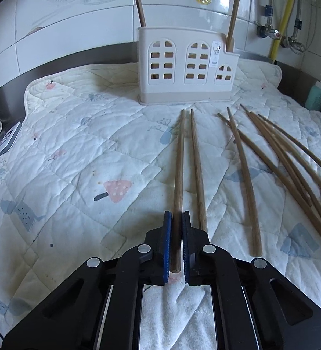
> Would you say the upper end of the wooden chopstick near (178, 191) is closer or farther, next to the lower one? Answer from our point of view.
Farther
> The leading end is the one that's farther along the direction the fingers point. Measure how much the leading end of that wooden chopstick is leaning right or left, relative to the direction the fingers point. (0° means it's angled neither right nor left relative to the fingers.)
3° right
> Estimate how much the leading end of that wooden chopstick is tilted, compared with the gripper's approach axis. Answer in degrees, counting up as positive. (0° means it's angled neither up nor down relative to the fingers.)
32
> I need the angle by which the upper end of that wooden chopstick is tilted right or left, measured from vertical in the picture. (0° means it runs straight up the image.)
3° right
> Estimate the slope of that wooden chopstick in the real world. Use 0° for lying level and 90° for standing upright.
1°
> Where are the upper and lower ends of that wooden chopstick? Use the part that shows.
(182, 109) and (174, 272)
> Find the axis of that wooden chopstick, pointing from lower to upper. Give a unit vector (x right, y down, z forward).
(0.11, -0.74, 0.67)
